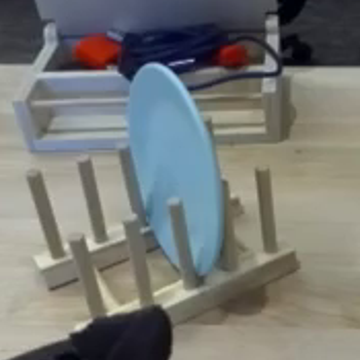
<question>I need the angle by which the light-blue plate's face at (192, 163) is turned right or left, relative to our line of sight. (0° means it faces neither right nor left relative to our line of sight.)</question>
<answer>Left by 69°.</answer>
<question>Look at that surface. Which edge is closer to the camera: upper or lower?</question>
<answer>Upper.</answer>
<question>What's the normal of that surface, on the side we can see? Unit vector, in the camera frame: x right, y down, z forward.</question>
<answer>(-0.93, 0.18, -0.33)</answer>
